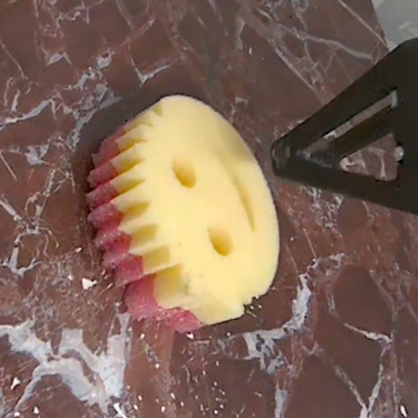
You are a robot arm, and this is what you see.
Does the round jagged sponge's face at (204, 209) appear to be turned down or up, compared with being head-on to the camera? up
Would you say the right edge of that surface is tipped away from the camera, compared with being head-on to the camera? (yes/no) yes
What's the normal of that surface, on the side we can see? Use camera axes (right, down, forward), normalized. [0.71, -0.35, -0.61]
